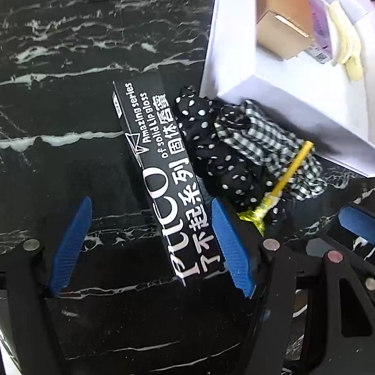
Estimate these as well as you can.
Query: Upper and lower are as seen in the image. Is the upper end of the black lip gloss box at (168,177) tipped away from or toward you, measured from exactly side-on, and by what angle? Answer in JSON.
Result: {"direction": "toward", "degrees": 6}
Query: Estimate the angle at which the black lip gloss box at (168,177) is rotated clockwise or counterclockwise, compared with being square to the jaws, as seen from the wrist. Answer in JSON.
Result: {"direction": "CCW", "degrees": 21}
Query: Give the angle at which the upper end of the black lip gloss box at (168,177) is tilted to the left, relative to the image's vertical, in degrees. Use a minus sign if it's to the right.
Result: 20
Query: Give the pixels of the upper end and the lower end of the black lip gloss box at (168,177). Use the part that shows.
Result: (132,75) and (204,277)
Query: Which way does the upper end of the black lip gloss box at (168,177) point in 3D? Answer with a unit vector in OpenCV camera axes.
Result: x=-0.33, y=-0.93, z=-0.16
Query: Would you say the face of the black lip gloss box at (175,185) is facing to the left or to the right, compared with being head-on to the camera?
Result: right
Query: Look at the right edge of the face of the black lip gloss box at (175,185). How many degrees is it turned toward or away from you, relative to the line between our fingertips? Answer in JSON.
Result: {"direction": "away", "degrees": 8}
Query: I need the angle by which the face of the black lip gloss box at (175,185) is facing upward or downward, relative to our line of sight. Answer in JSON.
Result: {"direction": "down", "degrees": 3}
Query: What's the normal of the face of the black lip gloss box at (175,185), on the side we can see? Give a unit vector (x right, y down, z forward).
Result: x=0.32, y=0.05, z=-0.95
